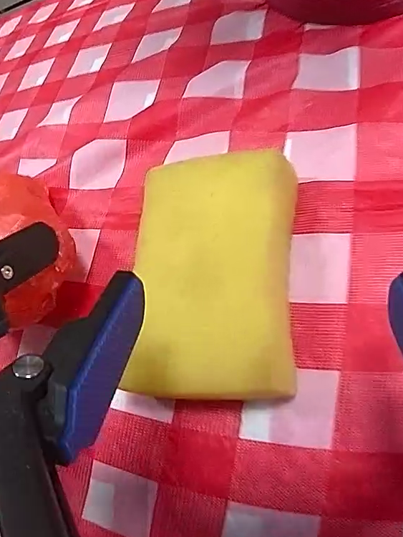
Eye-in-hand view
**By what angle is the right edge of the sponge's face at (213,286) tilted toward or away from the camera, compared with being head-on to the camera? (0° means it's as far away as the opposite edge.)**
toward by 23°

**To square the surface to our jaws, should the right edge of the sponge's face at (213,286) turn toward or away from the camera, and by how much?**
turn it away from the camera by 17°

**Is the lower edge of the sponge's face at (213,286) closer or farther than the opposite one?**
closer

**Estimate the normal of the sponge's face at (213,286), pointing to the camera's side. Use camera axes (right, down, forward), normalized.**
(-0.40, -0.36, -0.84)

